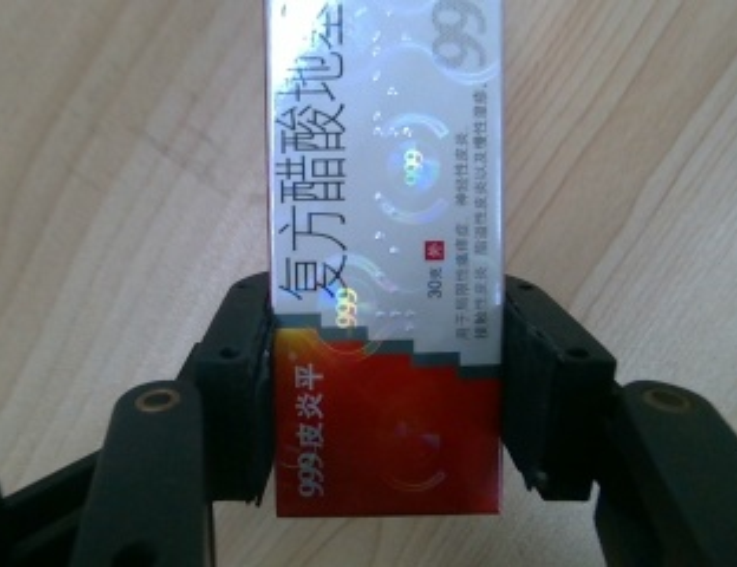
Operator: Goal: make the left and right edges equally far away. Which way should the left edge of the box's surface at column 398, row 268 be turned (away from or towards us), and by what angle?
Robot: turn it away from us by 5 degrees
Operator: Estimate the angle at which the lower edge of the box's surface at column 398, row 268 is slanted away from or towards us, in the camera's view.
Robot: 0 degrees
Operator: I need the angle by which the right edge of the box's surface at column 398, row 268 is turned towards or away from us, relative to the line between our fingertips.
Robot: towards us by 2 degrees
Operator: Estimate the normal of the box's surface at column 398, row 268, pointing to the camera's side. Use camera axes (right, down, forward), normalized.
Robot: [0.04, 0.04, -1.00]
